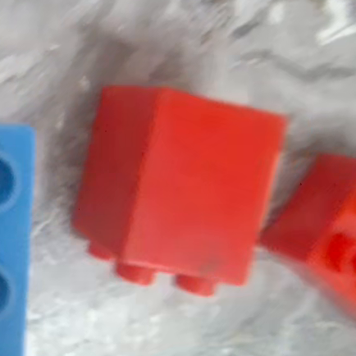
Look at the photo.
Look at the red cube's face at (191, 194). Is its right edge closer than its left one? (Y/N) N
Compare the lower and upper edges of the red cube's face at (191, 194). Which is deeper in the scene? lower
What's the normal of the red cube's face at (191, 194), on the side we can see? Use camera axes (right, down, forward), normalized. x=0.49, y=0.17, z=-0.85
